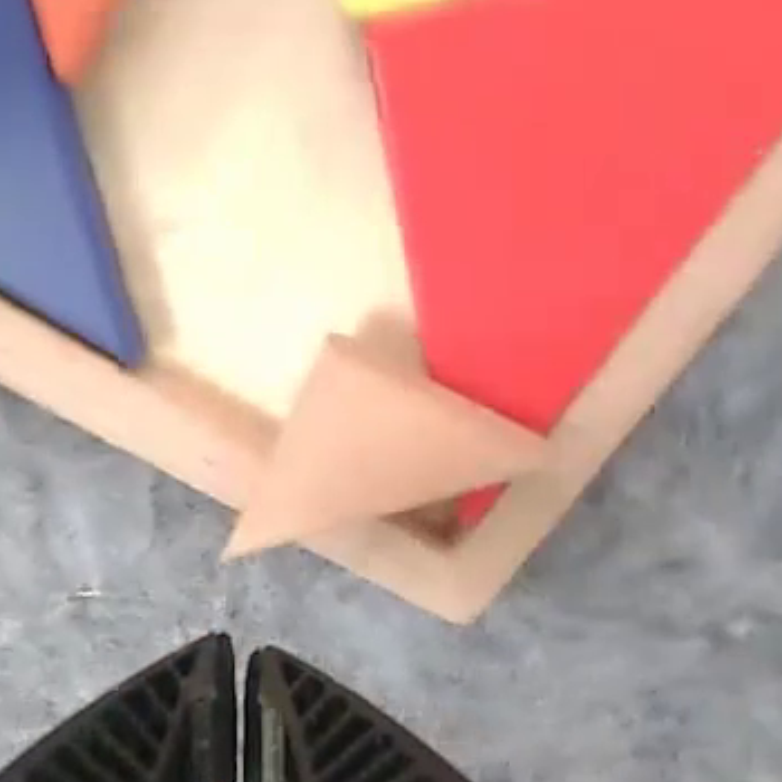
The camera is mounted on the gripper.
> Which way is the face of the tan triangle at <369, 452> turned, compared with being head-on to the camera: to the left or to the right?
Left
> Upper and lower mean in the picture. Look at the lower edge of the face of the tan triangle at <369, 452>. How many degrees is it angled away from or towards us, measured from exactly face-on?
8 deg away
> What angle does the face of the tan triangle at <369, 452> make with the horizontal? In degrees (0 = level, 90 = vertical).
22 deg
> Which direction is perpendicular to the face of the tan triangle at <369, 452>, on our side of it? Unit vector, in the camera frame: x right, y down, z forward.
[-0.22, 0.08, -0.97]
